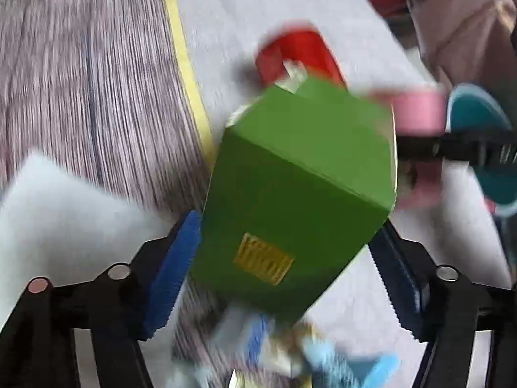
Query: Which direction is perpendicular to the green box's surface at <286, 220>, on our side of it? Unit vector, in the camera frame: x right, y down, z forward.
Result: x=-0.36, y=0.58, z=-0.73
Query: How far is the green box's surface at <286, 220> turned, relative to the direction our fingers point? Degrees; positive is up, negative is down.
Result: -12
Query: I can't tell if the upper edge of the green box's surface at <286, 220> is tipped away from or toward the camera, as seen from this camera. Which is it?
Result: toward the camera
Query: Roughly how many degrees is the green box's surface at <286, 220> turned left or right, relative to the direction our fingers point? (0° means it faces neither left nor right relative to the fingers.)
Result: left by 18 degrees
